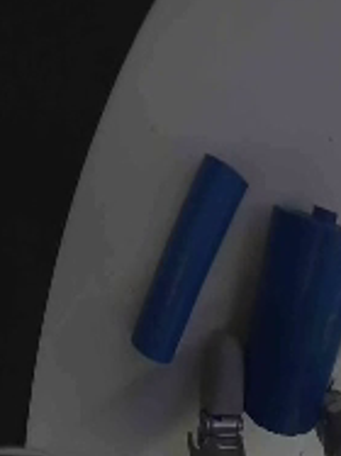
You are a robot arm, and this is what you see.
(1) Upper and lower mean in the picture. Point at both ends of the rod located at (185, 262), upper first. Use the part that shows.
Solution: (227, 166) and (150, 359)
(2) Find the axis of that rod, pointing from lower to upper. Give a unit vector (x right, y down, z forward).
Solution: (0.43, -0.90, -0.07)
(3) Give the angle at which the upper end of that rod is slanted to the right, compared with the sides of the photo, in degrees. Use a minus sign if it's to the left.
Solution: 22
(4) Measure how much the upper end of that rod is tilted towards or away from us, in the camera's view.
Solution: towards by 8 deg
